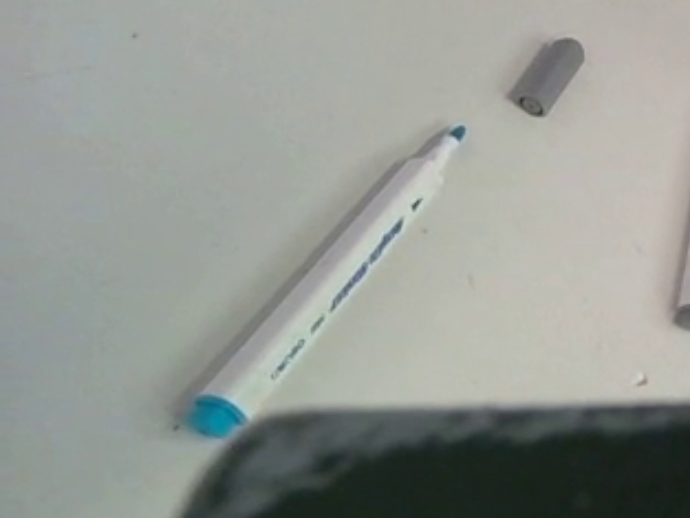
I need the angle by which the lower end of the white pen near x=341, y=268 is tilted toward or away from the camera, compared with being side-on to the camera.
Toward by 19 degrees.
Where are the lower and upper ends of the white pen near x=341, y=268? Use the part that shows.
x=199, y=432 and x=462, y=127
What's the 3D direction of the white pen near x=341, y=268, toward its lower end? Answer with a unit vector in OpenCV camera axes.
x=-0.56, y=0.76, z=-0.32
